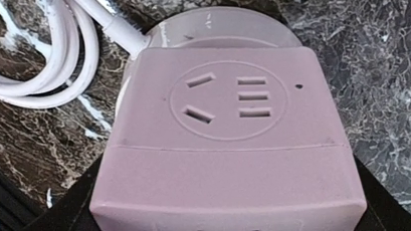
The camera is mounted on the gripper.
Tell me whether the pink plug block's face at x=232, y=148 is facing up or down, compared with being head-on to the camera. Up
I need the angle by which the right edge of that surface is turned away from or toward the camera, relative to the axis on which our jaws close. Away by 1°
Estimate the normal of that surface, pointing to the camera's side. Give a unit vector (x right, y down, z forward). x=-0.04, y=-0.68, z=-0.73
